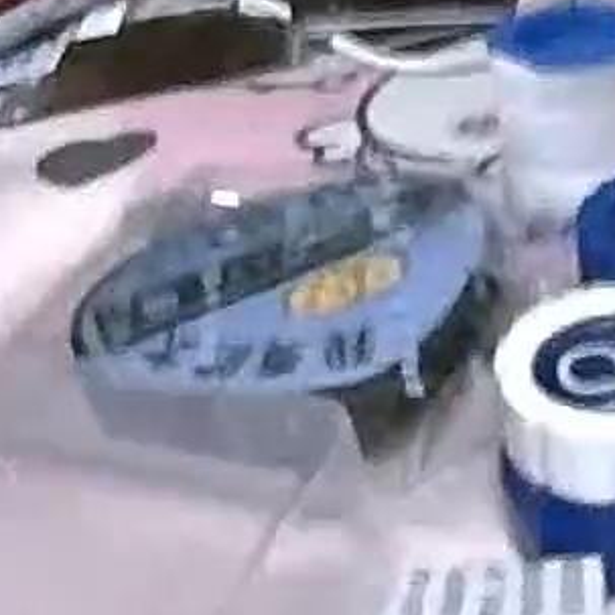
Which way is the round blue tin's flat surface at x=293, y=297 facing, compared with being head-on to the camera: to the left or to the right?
left

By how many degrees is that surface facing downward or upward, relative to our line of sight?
up by 57 degrees

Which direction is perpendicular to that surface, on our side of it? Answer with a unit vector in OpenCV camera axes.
[-0.23, -0.81, -0.54]

